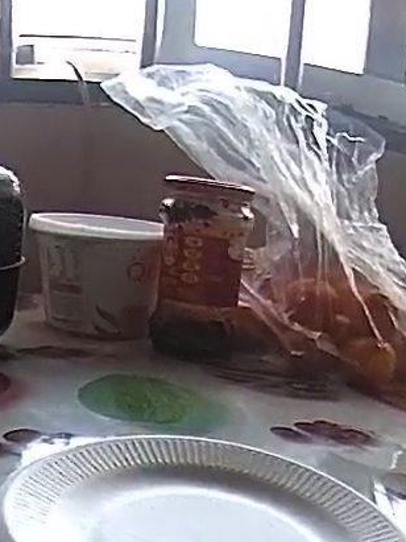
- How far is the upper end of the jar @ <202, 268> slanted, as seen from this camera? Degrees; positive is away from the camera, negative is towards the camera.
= -10
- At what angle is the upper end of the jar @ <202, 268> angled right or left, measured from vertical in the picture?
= 5° right
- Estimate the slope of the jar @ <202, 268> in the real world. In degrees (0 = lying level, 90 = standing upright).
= 89°
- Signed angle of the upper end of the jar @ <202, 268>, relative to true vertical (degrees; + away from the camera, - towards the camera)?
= -1
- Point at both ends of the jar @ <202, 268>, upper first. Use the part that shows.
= <210, 178> and <193, 358>
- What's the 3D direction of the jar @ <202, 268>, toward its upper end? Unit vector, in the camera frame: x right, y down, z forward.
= x=0.11, y=-0.98, z=-0.17
